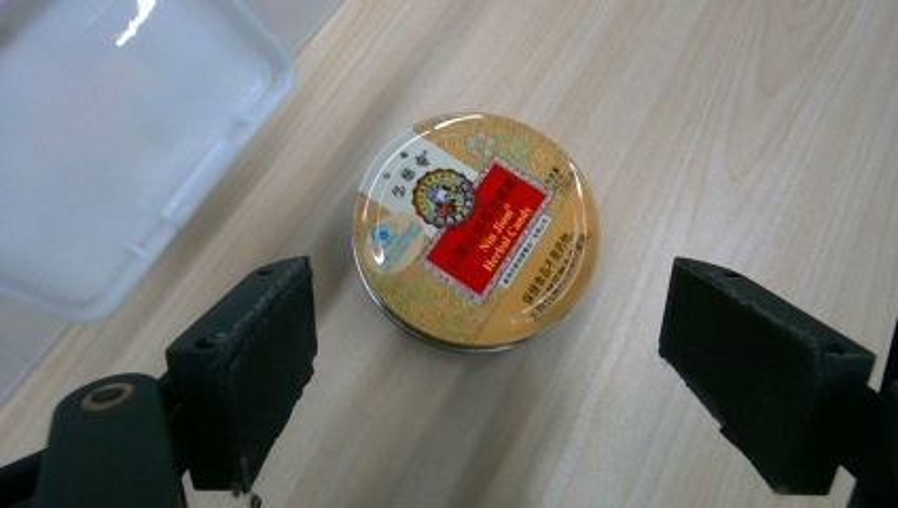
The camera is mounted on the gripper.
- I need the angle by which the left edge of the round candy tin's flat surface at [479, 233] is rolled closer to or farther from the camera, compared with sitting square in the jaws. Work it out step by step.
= Normal (right, down, forward): x=0.08, y=-0.30, z=-0.95
Line between the fingertips: x=1.00, y=0.00, z=0.00
Result: closer to the camera by 5 degrees
